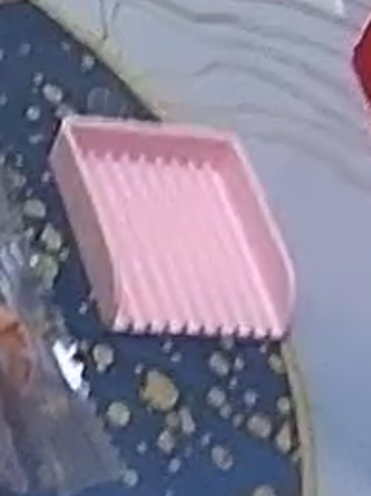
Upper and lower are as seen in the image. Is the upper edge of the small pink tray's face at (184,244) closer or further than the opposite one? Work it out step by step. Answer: Normal (right, down, forward): x=0.46, y=-0.57, z=-0.68
Result: Further
